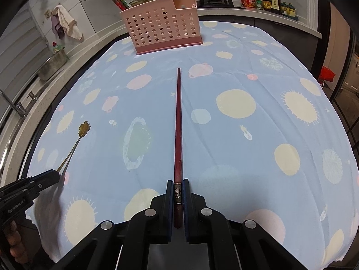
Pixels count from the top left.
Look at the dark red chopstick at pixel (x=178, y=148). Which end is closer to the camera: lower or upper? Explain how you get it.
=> Ends: upper (x=179, y=67); lower (x=177, y=228)
Axis, lower to upper (right, down, forward): [0.00, -0.80, 0.60]
Result: the lower end
